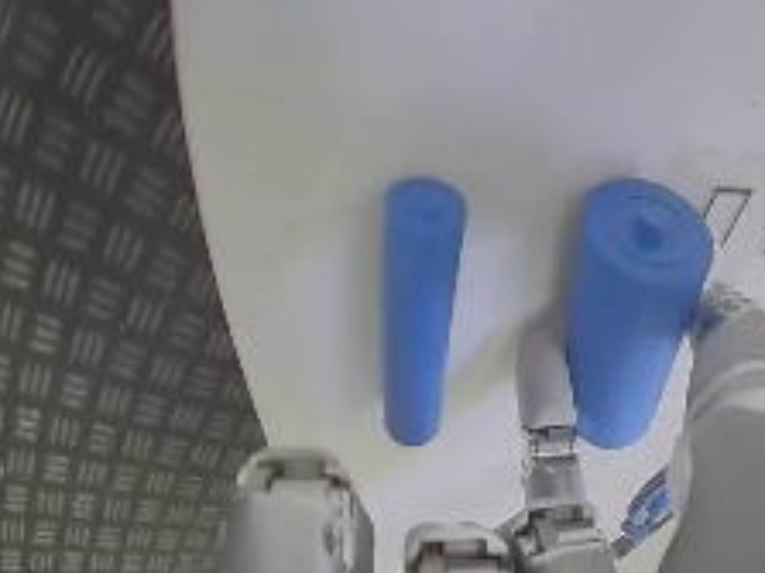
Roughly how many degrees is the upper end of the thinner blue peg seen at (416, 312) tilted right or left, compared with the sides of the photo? 4 degrees right
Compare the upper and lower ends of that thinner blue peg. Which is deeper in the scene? lower
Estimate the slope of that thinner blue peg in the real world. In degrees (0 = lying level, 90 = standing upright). 1 degree
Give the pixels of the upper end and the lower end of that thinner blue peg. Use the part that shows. (429, 179) and (411, 444)
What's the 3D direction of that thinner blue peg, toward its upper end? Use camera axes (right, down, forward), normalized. (0.01, -0.79, -0.61)
